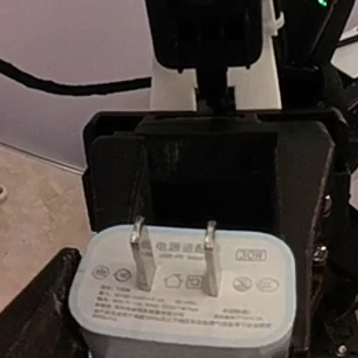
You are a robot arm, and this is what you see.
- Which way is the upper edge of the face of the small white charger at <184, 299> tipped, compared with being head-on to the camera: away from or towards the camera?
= away
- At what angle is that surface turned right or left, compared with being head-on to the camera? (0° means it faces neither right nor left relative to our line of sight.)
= 6° left
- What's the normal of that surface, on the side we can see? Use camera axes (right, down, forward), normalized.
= [-0.09, -0.66, -0.75]
